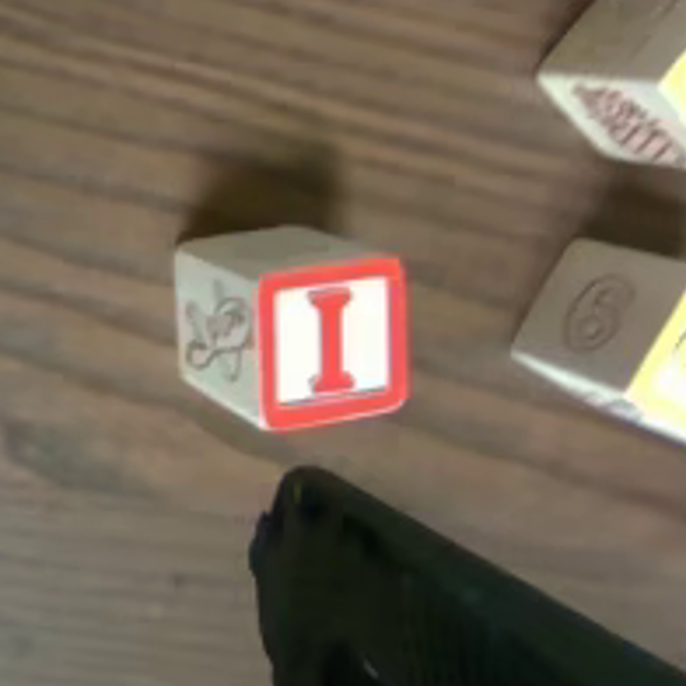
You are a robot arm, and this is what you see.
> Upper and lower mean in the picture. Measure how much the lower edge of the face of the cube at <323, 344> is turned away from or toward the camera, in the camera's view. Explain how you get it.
Normal (right, down, forward): x=0.56, y=0.25, z=-0.79
Result: away by 18 degrees
